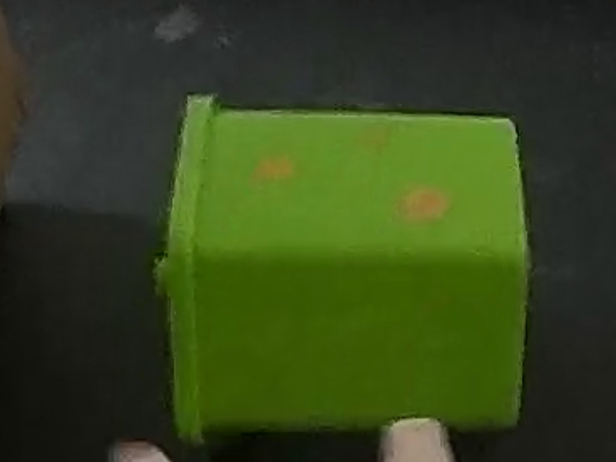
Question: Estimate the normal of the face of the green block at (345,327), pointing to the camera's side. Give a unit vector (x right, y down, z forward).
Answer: (0.01, 0.37, -0.93)

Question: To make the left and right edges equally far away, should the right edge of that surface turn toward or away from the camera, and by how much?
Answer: Turn it 2° toward the camera.

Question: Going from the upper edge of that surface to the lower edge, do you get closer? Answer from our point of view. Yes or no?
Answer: No.

